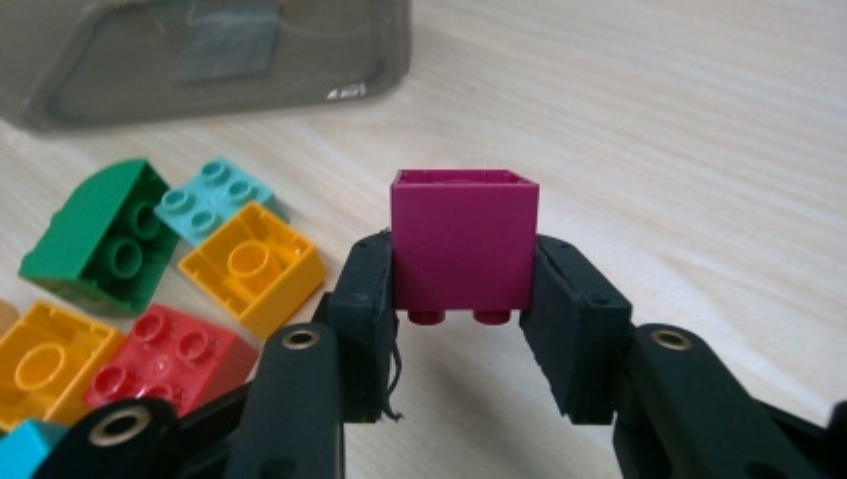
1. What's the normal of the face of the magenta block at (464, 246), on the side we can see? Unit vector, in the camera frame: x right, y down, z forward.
x=-0.01, y=0.22, z=-0.97
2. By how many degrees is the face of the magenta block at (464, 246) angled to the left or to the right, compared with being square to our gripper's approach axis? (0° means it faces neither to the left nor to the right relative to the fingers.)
1° to the left
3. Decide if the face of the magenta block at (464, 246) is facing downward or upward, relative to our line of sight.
Downward
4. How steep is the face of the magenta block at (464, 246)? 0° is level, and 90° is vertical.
45°
